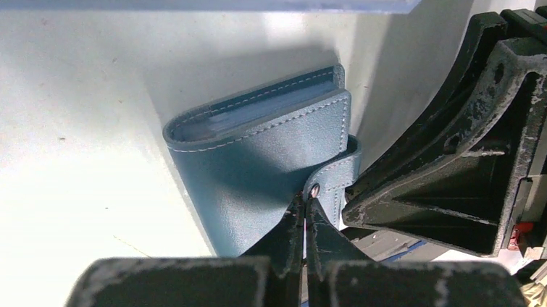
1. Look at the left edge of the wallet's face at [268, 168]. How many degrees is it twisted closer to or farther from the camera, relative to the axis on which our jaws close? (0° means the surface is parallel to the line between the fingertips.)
31 deg closer
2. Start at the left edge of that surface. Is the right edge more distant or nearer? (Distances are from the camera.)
more distant
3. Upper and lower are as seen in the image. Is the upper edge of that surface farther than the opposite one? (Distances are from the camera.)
no
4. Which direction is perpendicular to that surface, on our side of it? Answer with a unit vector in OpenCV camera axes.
x=0.43, y=0.53, z=-0.73
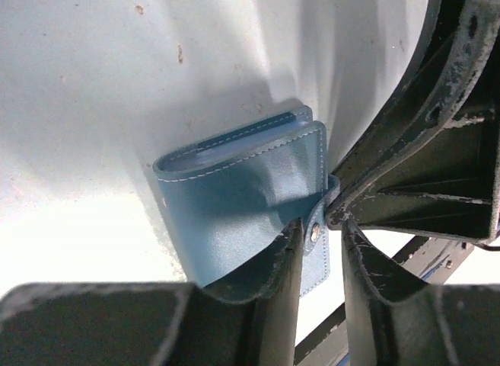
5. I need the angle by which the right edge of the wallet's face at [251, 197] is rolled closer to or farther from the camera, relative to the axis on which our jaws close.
39 deg farther
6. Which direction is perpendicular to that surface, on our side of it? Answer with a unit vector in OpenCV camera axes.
x=0.46, y=0.38, z=-0.80
